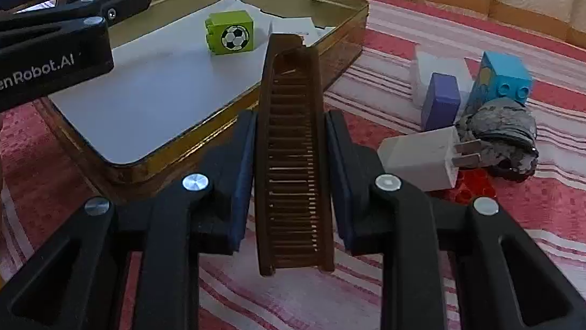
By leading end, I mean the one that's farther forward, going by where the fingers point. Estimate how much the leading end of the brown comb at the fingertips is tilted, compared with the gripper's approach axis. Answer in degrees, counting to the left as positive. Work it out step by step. Ends: upper [289, 33]; lower [293, 275]
Axis, lower to upper (right, down, forward): x=-0.02, y=-0.91, z=0.41
Fingers: x=-0.01, y=-0.61, z=0.79
Result: 1
